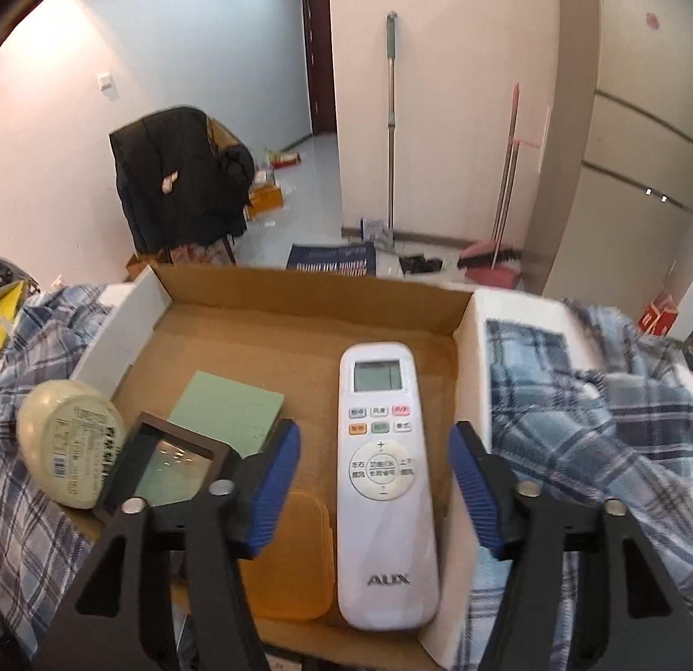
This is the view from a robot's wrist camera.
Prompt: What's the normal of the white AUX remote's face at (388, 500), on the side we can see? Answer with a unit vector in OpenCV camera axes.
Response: [-0.10, -0.67, -0.74]

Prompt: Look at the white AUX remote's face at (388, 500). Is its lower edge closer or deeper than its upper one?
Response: Closer.

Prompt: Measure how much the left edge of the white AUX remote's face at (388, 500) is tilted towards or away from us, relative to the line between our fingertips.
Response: Away by 3°.

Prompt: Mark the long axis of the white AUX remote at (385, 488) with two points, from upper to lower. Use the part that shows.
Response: (379, 343) and (388, 629)

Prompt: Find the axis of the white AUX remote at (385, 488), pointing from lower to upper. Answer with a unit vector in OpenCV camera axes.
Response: [0.04, -0.75, 0.67]

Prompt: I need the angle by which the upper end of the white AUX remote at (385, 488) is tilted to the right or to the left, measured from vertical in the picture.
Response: Left by 2°.

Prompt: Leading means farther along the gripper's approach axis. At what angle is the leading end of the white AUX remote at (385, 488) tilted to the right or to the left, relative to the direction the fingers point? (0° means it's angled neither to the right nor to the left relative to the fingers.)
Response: Left by 1°.

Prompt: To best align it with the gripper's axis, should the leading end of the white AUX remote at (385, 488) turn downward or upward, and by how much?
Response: Turn it down by 35°.

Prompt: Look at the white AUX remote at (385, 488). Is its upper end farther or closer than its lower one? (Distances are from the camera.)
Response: Farther.

